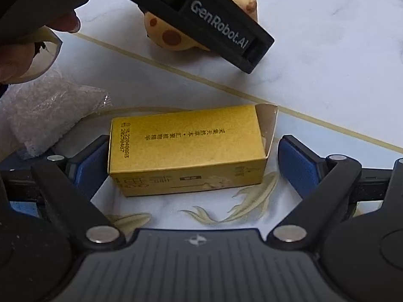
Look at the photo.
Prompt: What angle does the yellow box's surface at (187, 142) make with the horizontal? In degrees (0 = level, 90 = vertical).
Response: 1°

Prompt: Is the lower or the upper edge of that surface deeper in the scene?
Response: the upper edge

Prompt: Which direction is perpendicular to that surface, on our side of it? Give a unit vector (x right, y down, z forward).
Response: (-0.08, -0.46, -0.89)

